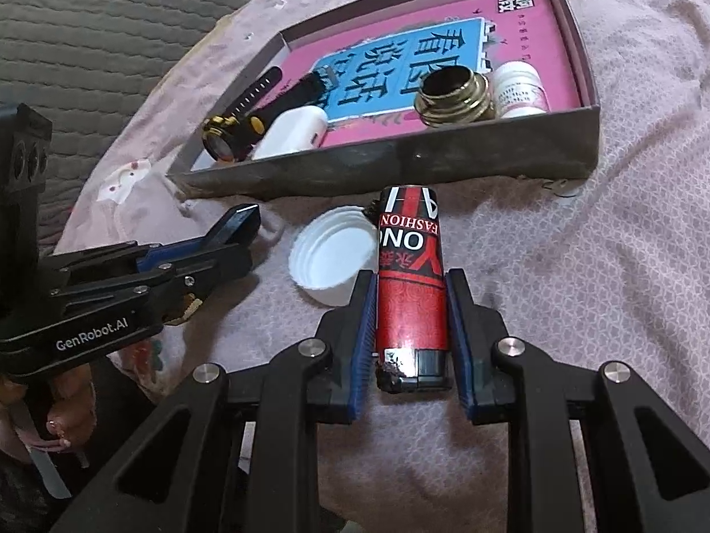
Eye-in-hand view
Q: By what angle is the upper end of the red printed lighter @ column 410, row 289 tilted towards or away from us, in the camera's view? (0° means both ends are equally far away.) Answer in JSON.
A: {"direction": "away", "degrees": 24}
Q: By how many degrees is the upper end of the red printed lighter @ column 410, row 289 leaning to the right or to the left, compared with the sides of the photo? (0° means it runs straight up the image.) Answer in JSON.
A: {"direction": "none", "degrees": 0}
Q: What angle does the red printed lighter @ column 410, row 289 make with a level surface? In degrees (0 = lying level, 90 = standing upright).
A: 1 degree
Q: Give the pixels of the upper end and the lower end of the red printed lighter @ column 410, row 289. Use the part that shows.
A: column 411, row 185 and column 410, row 393
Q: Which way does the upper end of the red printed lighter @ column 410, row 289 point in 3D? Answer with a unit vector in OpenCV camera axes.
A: [0.09, -0.90, 0.42]
